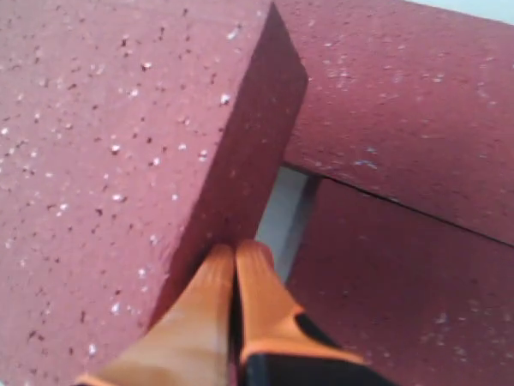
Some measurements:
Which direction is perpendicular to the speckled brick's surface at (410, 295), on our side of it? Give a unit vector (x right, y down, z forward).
x=-0.23, y=-0.07, z=-0.97
